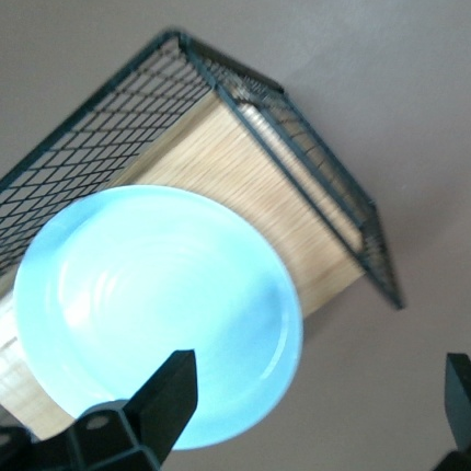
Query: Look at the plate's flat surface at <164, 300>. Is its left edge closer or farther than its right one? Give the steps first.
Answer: Normal (right, down, forward): [-0.25, 0.26, -0.93]
Result: Farther.
